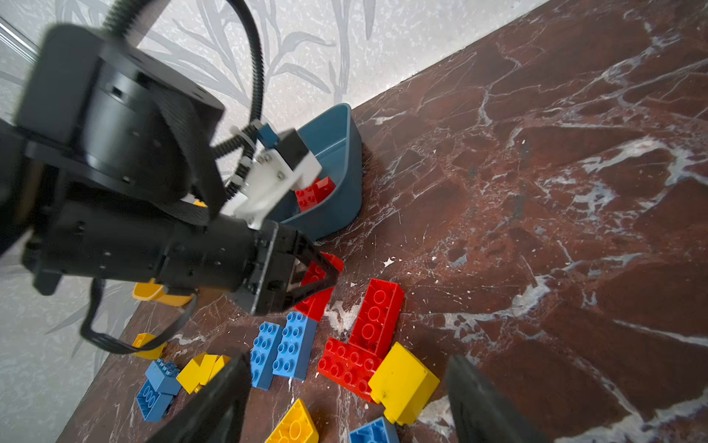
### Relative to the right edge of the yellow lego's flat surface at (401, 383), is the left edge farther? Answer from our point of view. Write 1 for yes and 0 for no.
1

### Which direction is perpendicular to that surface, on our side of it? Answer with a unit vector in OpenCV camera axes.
x=-0.51, y=-0.59, z=-0.63

